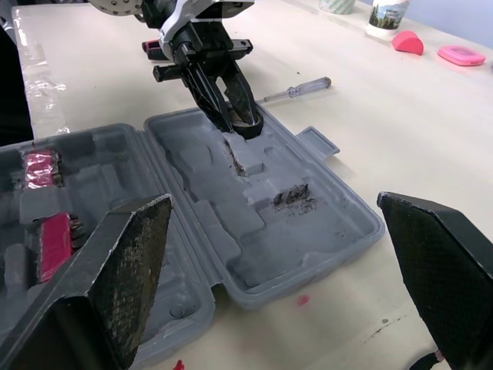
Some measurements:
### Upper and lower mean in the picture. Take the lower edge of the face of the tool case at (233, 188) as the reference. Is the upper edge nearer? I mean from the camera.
No.

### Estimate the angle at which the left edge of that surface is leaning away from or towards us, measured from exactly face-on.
2 degrees towards.

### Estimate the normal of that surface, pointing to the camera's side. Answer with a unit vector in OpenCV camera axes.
[0.06, -0.69, -0.72]

